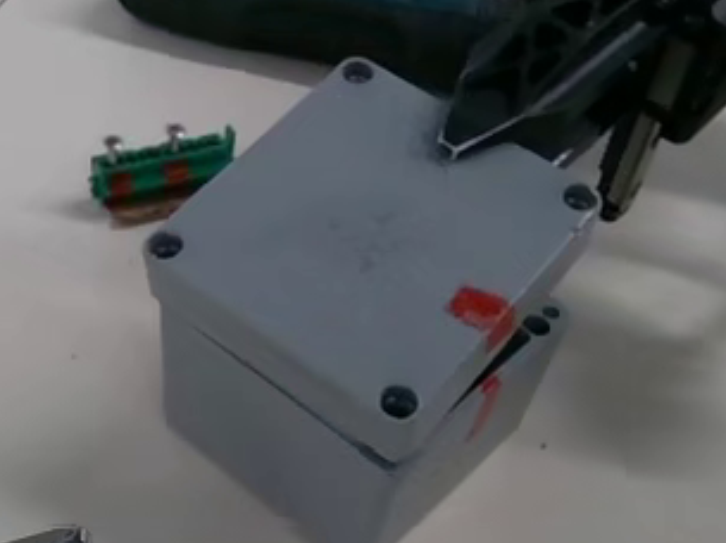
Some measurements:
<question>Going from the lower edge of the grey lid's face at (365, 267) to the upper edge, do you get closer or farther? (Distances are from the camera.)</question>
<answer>farther</answer>
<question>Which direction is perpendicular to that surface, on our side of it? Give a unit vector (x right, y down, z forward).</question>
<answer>(0.06, -0.65, -0.75)</answer>
